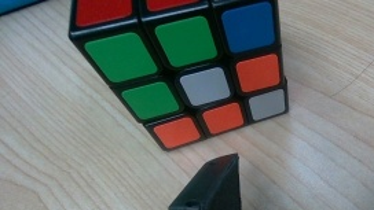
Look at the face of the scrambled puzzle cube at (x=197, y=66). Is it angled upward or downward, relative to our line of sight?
Down.
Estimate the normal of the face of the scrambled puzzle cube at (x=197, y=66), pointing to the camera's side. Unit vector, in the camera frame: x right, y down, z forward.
x=0.12, y=0.69, z=-0.72
